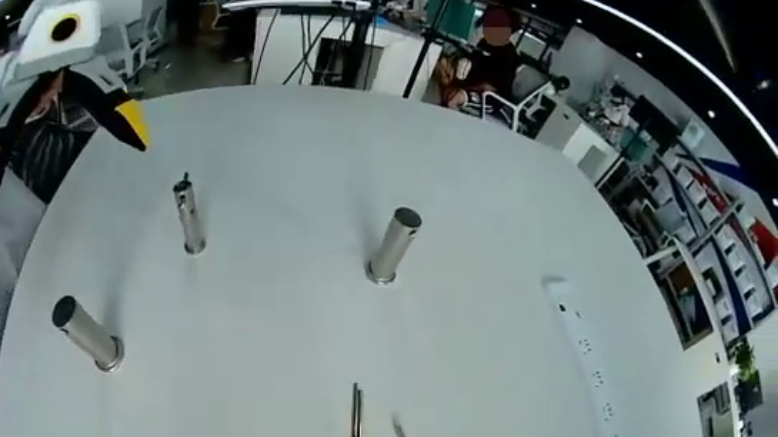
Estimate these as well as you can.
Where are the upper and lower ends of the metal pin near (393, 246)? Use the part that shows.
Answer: (412, 210) and (375, 282)
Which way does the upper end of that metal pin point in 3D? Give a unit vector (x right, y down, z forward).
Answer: (0.32, -0.73, -0.60)
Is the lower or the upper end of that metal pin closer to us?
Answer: Upper.
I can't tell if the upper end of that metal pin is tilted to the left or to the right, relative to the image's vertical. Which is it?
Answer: Right.
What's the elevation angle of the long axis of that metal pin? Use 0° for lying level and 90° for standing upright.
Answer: 88°.
